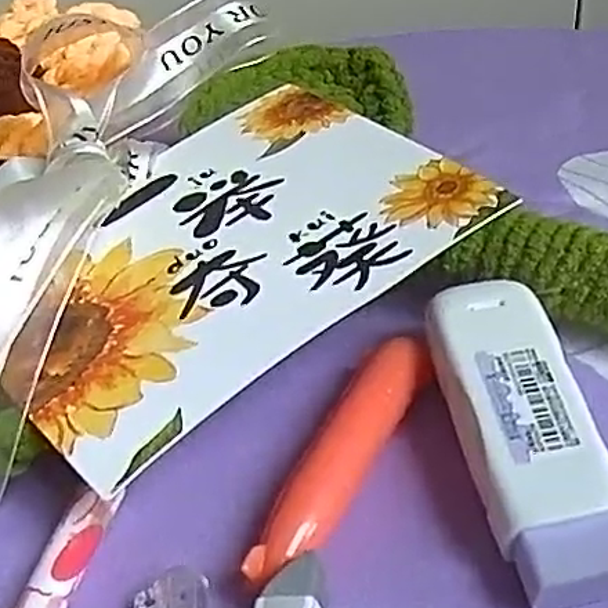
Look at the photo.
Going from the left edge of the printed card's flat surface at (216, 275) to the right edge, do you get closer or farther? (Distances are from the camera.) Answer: closer
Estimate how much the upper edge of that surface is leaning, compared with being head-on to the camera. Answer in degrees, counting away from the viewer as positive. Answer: 47
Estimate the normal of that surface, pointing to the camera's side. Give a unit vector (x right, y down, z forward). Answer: x=-0.15, y=-0.69, z=-0.71
